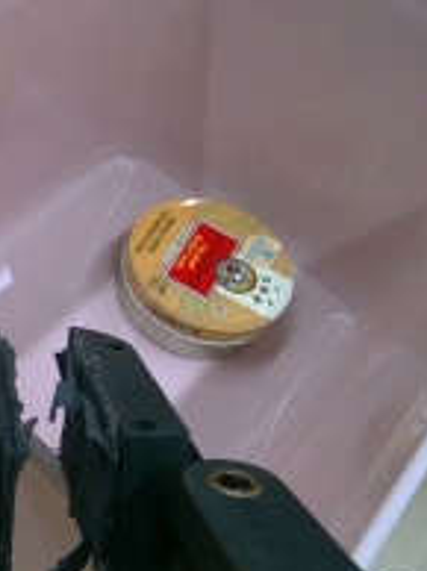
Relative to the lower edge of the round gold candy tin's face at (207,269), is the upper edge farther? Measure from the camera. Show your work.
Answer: Normal (right, down, forward): x=0.35, y=-0.57, z=-0.74
Result: yep
